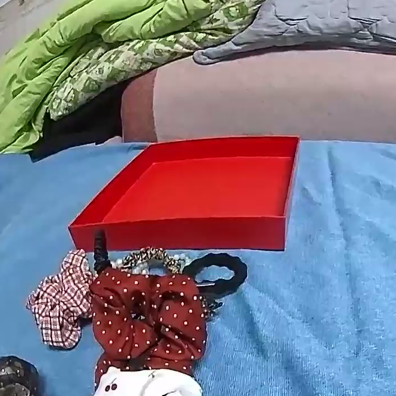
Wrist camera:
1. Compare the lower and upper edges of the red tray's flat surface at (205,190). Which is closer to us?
the lower edge
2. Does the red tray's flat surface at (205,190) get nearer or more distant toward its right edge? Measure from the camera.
nearer
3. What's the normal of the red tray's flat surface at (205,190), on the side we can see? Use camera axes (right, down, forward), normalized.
x=-0.16, y=-0.88, z=-0.45
